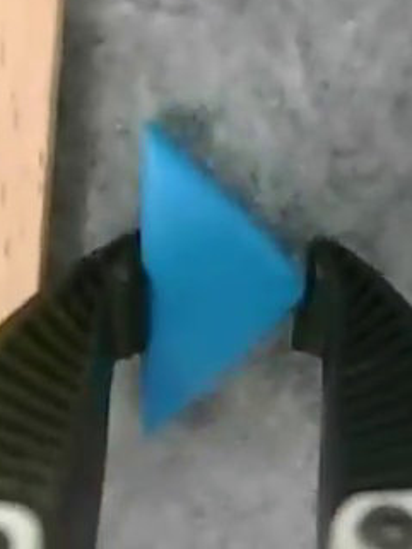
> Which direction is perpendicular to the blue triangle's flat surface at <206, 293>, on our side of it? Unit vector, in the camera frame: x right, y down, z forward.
x=-0.09, y=0.44, z=-0.89
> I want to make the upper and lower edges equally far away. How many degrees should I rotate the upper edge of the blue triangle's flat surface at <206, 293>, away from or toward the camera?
turn it 27° away from the camera
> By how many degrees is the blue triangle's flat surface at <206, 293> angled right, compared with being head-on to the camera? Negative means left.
-6
